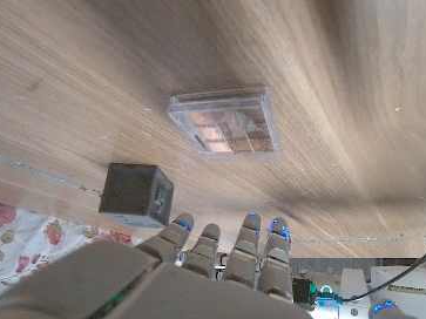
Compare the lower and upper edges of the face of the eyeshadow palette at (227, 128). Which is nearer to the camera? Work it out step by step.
Normal (right, down, forward): [-0.10, 0.88, -0.47]
Result: Upper

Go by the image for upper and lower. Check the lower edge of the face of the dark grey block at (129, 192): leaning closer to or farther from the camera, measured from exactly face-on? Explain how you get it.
Normal (right, down, forward): [-0.17, -0.51, -0.85]
Result: Closer

